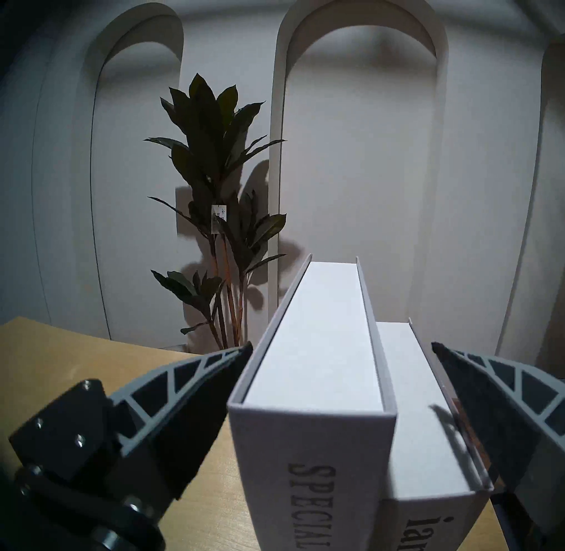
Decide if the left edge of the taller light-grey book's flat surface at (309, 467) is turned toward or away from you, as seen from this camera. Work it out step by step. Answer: Normal (right, down, forward): [-0.21, 0.28, -0.93]
Result: Away from me
